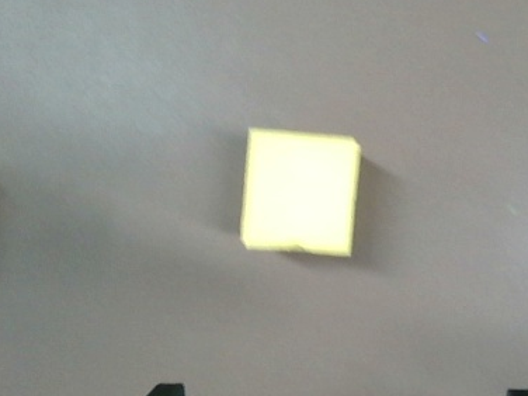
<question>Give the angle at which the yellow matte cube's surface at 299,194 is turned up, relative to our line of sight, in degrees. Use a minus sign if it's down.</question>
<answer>1</answer>
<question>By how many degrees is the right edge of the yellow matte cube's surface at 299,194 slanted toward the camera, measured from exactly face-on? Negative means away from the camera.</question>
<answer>6</answer>
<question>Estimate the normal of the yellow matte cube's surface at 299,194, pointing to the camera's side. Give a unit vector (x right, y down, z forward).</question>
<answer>(-0.16, -0.01, -0.99)</answer>
